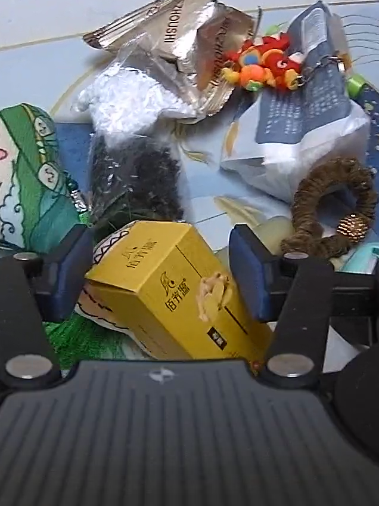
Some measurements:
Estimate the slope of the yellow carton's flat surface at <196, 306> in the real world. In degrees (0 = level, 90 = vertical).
32 deg
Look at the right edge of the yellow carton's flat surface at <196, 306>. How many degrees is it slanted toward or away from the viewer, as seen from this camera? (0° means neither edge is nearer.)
away by 35 deg
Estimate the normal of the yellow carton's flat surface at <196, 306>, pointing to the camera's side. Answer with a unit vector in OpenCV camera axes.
x=0.55, y=-0.14, z=-0.82
